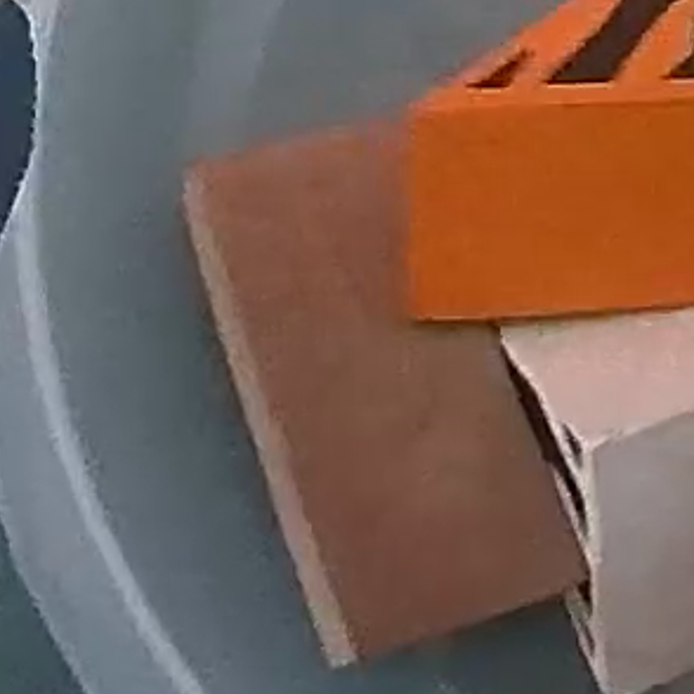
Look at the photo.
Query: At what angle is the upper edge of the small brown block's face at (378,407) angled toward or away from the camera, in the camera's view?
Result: away by 12 degrees
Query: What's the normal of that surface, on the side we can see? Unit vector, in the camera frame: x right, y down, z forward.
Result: [0.09, -0.24, -0.97]
